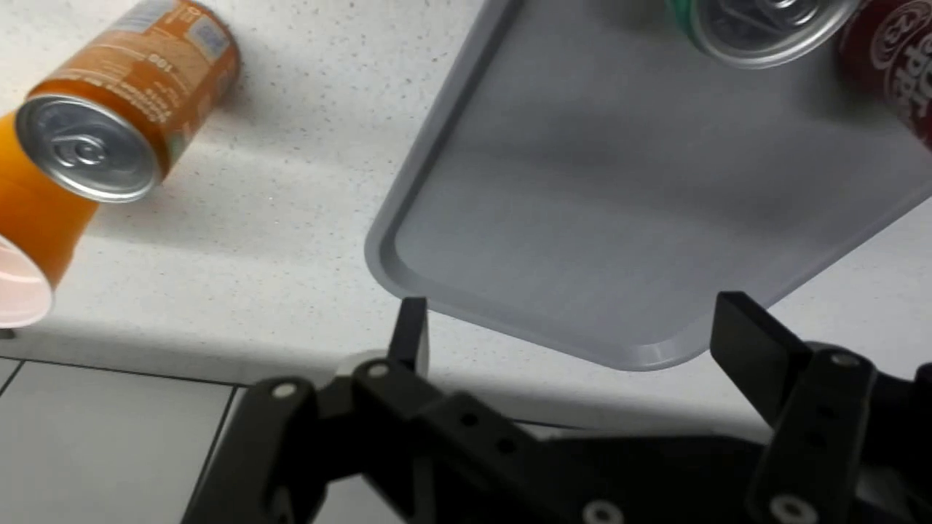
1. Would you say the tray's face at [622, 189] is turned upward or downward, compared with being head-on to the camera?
down
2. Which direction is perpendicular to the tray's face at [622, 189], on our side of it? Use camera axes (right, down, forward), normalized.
(-0.03, 0.72, -0.70)
